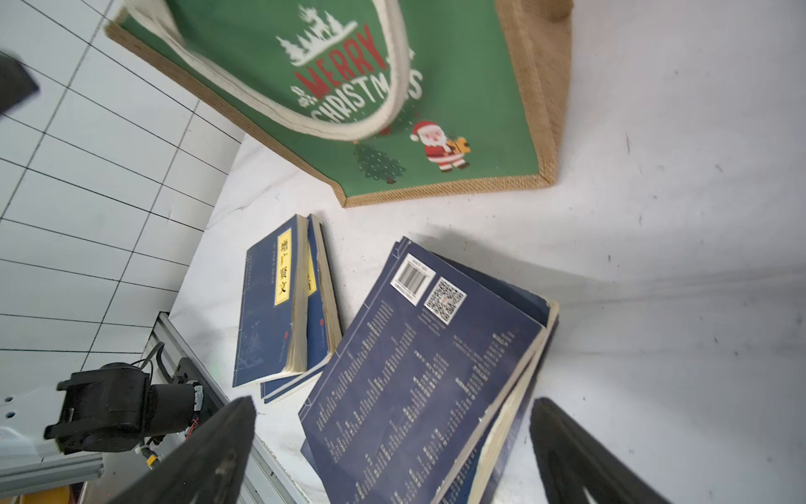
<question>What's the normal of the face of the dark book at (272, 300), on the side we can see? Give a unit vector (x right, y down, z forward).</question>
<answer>(-0.58, -0.29, -0.76)</answer>
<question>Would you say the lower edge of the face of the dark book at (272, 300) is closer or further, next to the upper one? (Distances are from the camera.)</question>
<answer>closer</answer>
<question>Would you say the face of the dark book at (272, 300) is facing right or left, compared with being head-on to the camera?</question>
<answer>left</answer>
